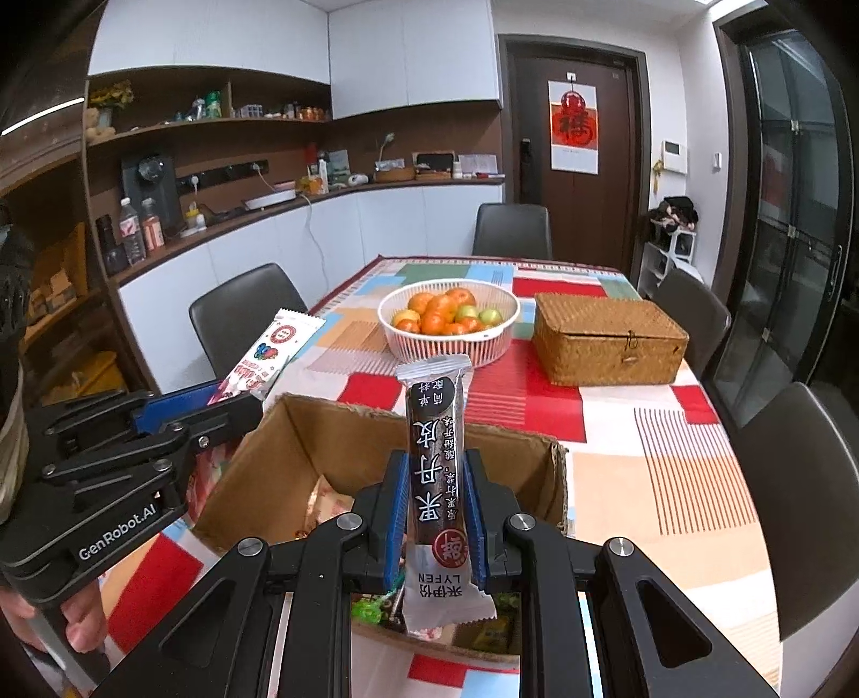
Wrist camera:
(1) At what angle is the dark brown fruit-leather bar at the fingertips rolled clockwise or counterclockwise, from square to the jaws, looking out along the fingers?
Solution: 3 degrees counterclockwise
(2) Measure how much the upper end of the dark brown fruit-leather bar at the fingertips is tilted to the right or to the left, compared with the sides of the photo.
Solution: 2 degrees to the left
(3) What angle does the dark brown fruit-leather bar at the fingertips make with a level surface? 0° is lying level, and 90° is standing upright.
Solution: 35 degrees
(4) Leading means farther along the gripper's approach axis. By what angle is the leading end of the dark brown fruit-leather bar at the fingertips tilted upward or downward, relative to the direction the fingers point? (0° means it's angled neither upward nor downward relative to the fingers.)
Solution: 55 degrees upward
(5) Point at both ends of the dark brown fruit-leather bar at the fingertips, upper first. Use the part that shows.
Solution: (430, 355) and (440, 635)
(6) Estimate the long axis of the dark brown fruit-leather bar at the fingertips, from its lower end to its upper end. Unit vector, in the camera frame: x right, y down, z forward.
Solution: x=-0.03, y=-0.91, z=0.41
